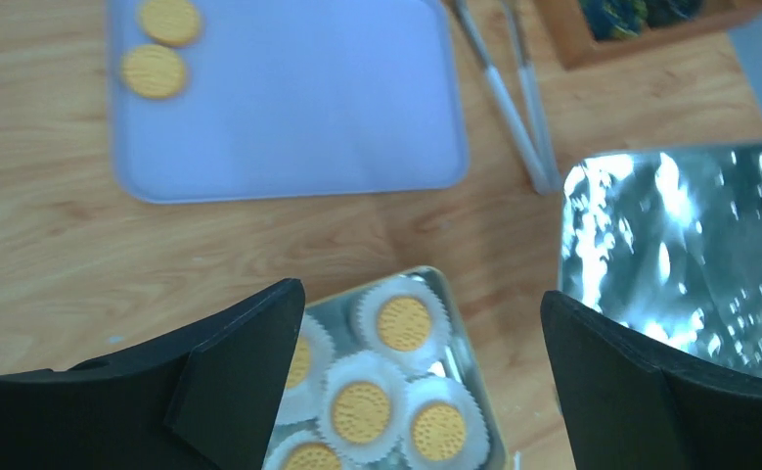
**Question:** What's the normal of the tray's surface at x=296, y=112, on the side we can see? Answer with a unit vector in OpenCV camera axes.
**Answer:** x=0.21, y=-0.18, z=-0.96

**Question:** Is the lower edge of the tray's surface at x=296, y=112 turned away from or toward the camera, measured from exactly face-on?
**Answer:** toward the camera

